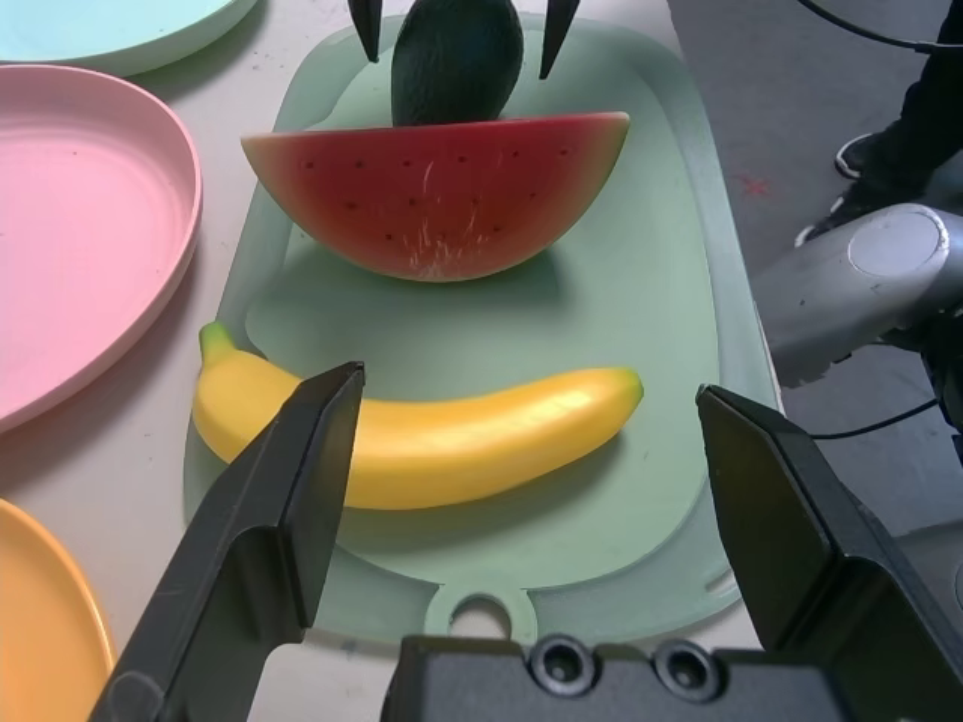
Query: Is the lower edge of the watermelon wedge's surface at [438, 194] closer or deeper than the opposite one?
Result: Deeper.
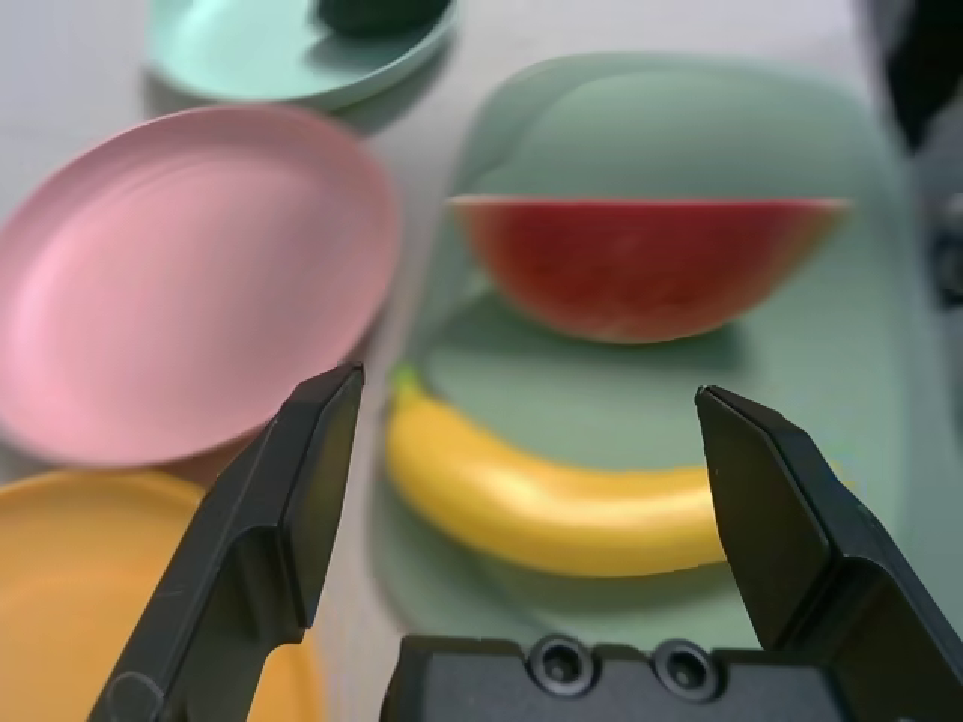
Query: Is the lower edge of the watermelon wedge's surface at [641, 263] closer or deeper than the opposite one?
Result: Deeper.
